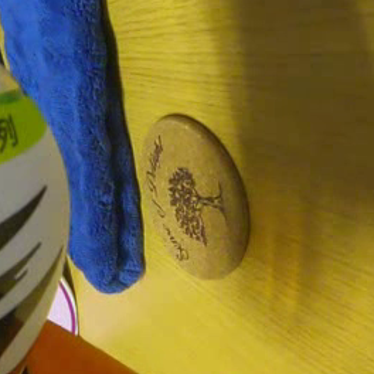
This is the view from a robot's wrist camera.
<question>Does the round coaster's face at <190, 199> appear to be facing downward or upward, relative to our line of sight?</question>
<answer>down</answer>
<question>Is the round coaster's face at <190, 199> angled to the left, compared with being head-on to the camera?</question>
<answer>yes</answer>
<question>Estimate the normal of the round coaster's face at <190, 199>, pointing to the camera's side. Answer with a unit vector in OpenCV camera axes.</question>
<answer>(-0.80, 0.36, -0.49)</answer>
